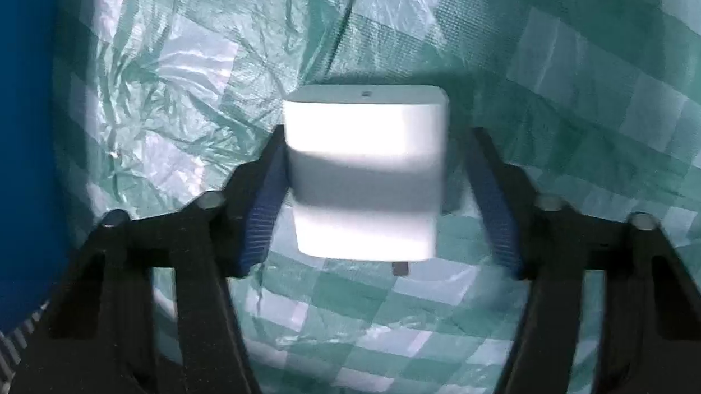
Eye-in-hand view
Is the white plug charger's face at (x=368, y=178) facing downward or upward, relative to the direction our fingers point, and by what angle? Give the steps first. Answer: Normal (right, down, forward): (-0.14, 0.48, -0.87)
Fingers: (0.07, -0.64, 0.77)
Result: up by 11 degrees
